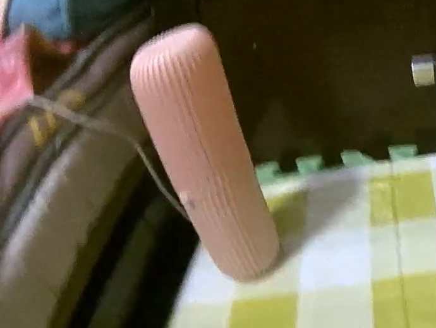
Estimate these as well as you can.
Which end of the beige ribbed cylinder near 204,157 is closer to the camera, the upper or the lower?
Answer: the upper end
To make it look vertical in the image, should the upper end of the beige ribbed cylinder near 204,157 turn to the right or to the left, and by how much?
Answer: turn it 21 deg to the right
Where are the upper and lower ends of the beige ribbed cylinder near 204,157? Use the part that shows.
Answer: 163,33 and 258,277
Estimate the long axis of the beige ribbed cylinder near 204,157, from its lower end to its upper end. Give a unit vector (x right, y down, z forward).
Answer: x=-0.35, y=-0.80, z=-0.49
